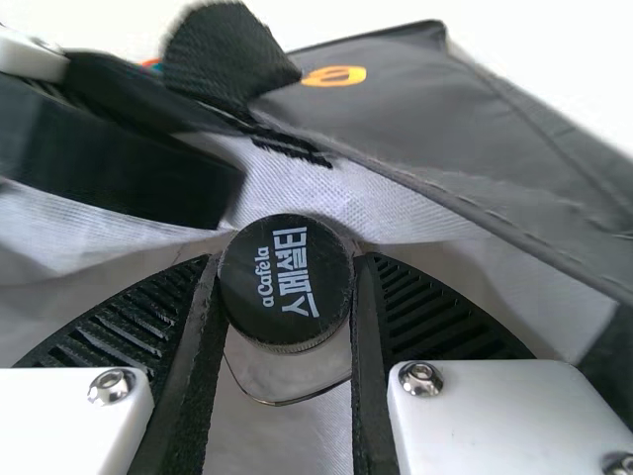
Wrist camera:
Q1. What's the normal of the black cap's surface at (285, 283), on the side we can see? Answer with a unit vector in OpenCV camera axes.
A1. (-0.08, -0.22, -0.97)

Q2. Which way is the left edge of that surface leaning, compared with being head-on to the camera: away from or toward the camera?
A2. Away from the camera.

